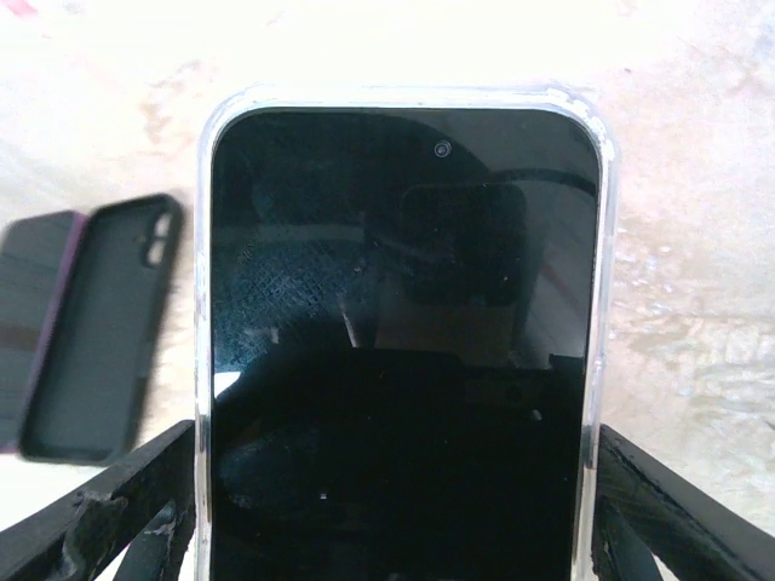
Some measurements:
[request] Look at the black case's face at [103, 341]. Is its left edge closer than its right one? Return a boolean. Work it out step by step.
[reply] Normal (right, down, forward): (-0.31, -0.36, -0.88)
Result: false
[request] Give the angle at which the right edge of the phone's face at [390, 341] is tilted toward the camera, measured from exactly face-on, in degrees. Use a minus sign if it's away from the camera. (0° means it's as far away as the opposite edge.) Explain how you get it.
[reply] Normal (right, down, forward): (-0.05, 0.04, -1.00)
Result: 3
